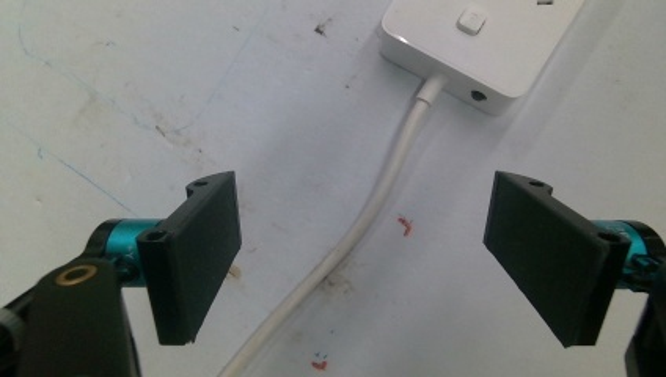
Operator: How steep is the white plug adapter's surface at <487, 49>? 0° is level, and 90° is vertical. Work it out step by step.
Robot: Normal (right, down, forward): x=-0.13, y=-0.10, z=-0.99
Up: x=-0.15, y=-0.10, z=-0.98
Result: 1 deg.
